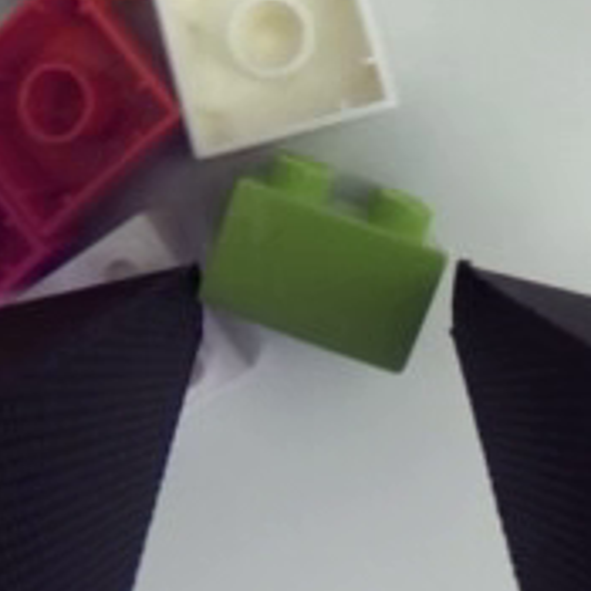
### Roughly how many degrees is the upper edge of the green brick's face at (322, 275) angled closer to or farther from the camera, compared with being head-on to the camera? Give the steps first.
Normal (right, down, forward): (-0.13, 0.27, -0.96)
Result: 14 degrees closer.

